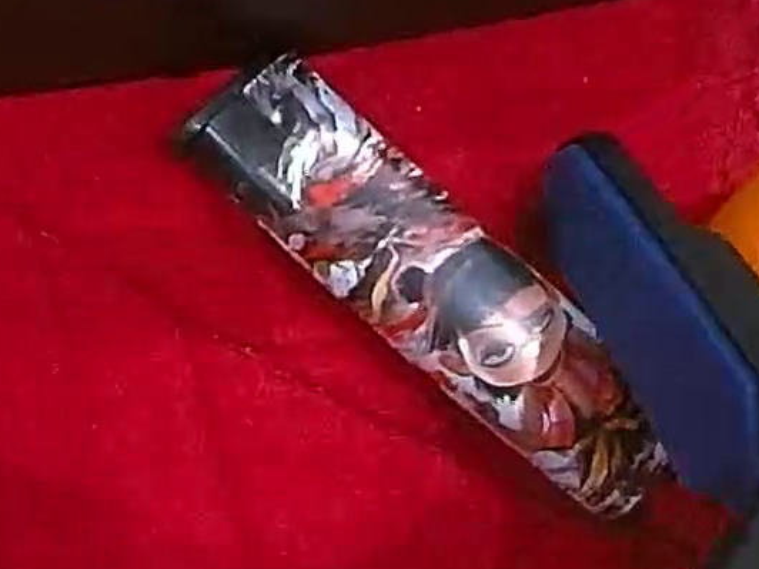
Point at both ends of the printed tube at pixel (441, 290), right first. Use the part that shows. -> (652, 491) and (231, 78)
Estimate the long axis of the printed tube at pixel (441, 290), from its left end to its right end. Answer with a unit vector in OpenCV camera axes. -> (0.69, 0.72, 0.04)
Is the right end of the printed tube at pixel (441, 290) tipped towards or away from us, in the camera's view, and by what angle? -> Away from us by 6 degrees
